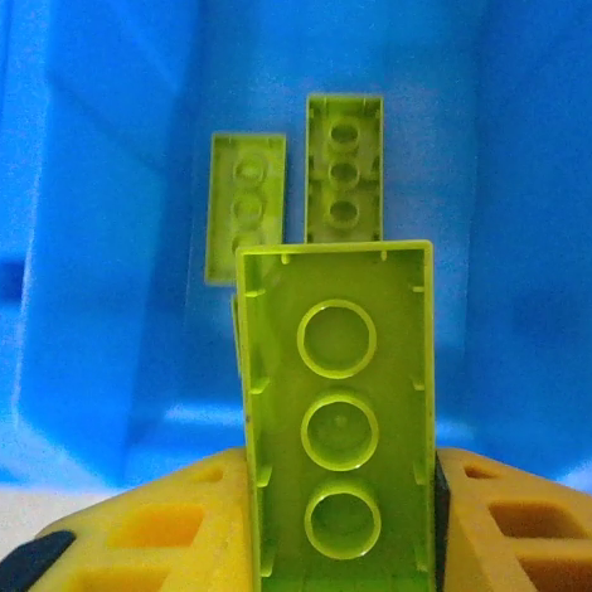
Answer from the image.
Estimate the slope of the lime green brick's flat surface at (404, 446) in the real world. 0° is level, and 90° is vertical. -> 5 degrees
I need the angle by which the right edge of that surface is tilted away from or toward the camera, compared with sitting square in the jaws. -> 0 degrees
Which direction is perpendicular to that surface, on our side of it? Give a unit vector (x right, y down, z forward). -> [-0.10, 0.04, -0.99]
